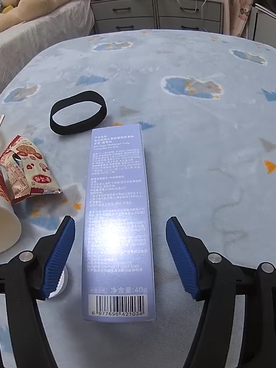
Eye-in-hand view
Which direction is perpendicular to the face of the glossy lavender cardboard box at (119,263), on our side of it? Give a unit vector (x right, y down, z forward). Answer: [-0.07, -0.52, -0.85]
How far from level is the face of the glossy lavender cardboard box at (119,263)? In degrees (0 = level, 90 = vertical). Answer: 3 degrees
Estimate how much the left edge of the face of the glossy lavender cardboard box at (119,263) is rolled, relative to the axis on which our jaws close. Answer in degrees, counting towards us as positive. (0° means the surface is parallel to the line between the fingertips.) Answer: -8
